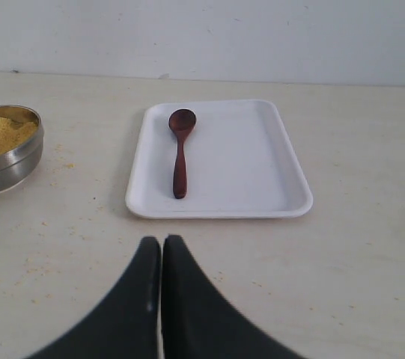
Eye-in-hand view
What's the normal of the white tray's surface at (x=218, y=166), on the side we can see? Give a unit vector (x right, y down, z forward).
[0.00, -0.79, -0.62]
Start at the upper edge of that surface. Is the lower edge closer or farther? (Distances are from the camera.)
Closer
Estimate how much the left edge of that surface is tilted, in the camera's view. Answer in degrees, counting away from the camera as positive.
-2
